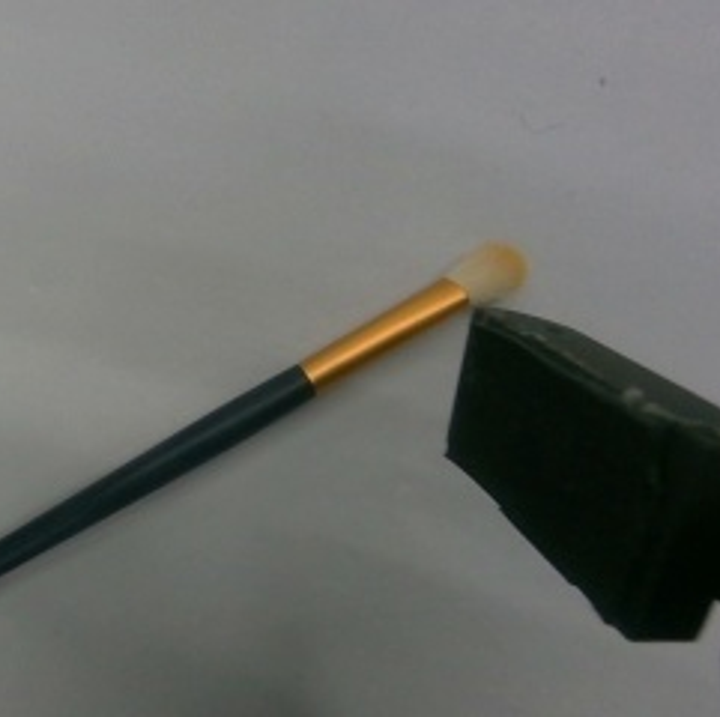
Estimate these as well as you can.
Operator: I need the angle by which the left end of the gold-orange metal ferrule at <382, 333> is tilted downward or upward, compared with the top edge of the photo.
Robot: 30° down
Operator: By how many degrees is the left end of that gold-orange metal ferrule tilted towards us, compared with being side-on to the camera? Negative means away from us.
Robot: 17
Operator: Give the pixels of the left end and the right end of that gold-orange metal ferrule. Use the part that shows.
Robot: <308, 377> and <462, 287>
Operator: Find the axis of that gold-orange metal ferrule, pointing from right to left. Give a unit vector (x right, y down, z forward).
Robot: x=-0.83, y=0.51, z=-0.25
